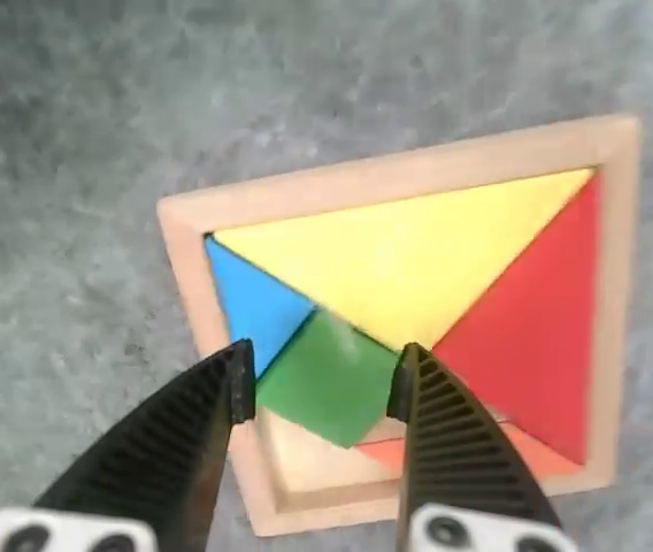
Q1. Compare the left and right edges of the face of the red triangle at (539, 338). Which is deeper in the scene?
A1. the right edge

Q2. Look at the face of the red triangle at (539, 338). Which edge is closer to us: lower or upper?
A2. the upper edge

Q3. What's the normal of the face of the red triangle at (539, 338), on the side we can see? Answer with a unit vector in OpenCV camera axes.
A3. x=0.10, y=0.40, z=-0.91

